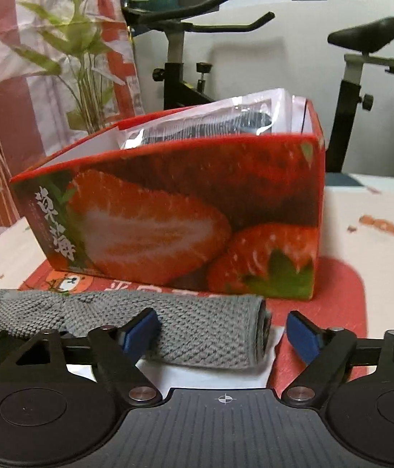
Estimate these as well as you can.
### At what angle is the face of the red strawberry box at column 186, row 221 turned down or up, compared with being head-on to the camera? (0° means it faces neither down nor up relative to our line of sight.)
down by 35 deg

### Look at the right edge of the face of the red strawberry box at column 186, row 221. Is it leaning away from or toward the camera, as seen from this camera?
toward the camera

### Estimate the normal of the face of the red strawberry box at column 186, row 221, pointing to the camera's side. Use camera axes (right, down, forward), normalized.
[-0.34, 0.57, -0.75]

